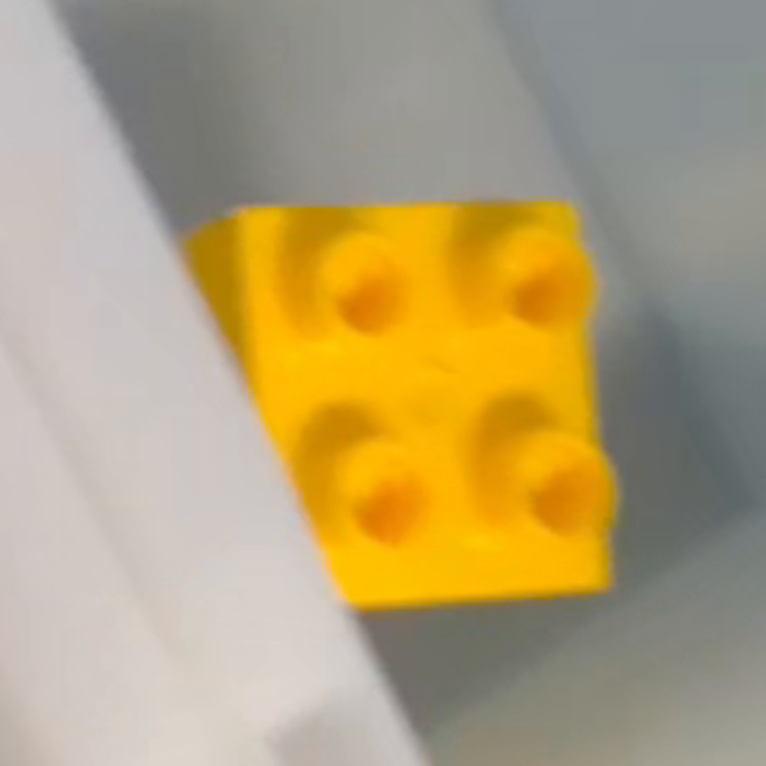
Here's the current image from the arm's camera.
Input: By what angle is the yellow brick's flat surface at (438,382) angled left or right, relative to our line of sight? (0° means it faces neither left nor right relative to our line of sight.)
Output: 42° right.
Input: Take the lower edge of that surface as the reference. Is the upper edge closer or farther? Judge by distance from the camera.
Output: Farther.
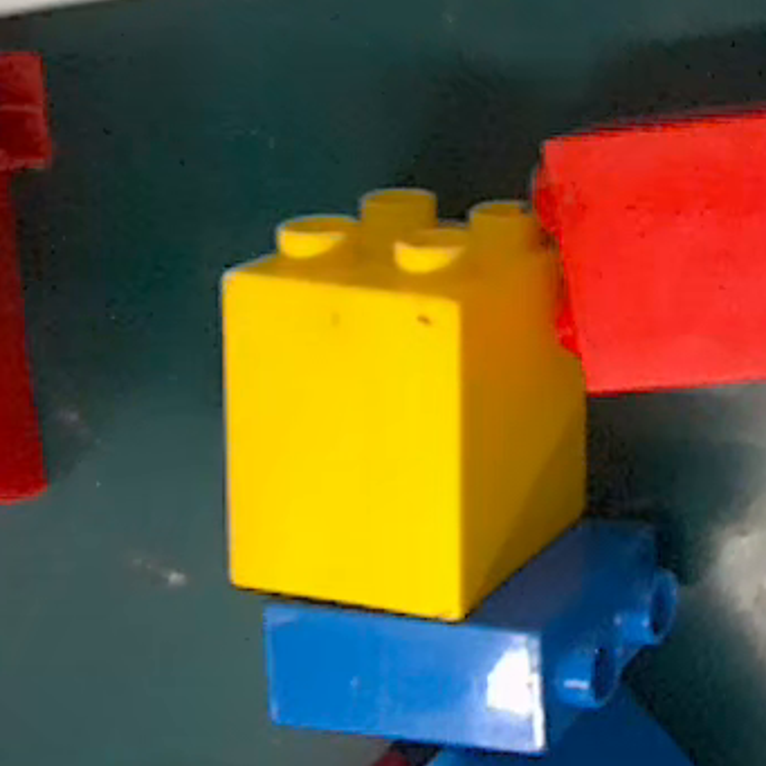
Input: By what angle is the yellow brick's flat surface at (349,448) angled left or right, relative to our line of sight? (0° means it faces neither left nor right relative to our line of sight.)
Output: 34° left.
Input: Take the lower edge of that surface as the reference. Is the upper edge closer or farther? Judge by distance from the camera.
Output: Closer.
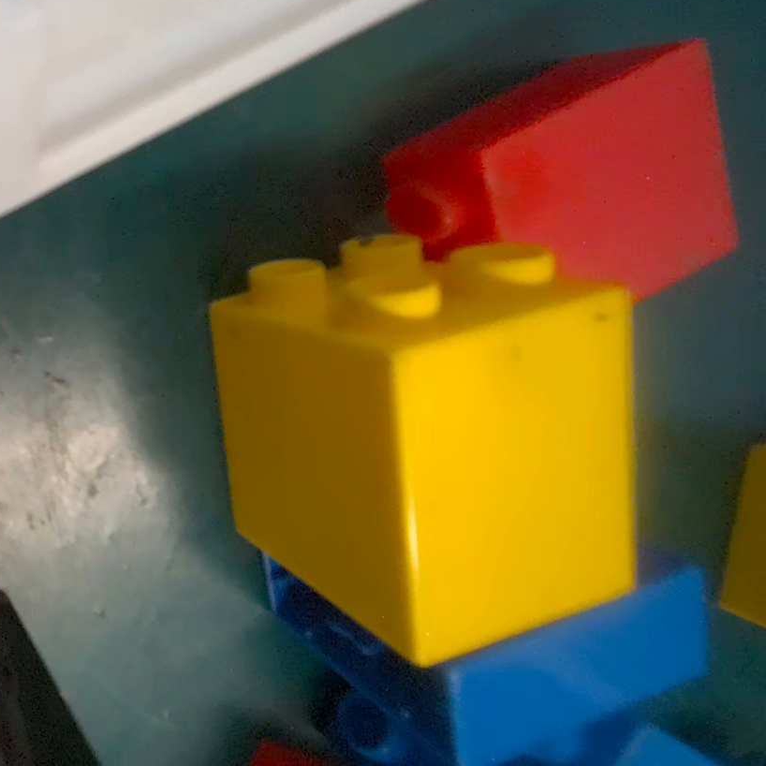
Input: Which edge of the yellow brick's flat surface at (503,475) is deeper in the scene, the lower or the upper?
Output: Lower.
